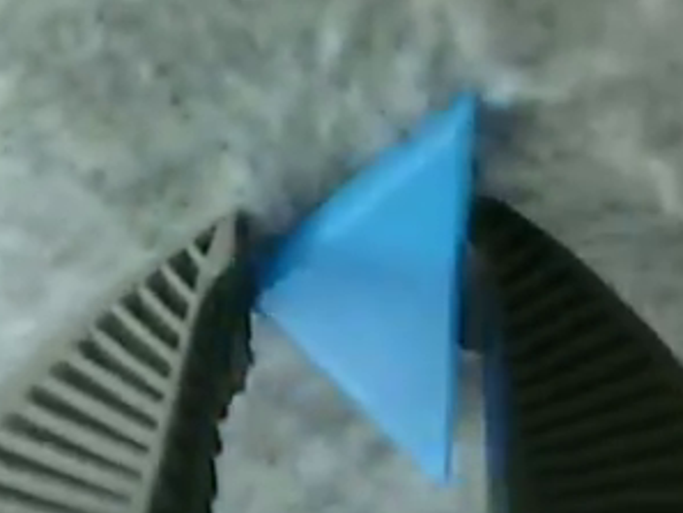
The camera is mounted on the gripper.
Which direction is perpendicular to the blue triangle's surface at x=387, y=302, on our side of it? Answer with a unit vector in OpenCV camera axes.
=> x=-0.11, y=0.44, z=-0.89
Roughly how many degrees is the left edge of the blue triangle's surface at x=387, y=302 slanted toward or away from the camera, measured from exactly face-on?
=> Away by 4°.
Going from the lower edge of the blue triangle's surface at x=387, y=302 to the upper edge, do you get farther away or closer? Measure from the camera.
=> Closer.
